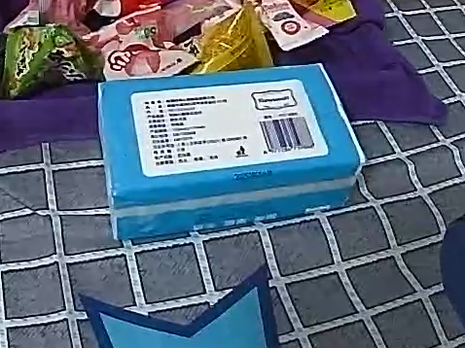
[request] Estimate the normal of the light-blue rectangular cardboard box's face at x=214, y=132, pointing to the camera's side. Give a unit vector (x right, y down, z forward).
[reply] [0.13, -0.54, -0.83]
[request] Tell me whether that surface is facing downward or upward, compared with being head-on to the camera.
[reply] upward
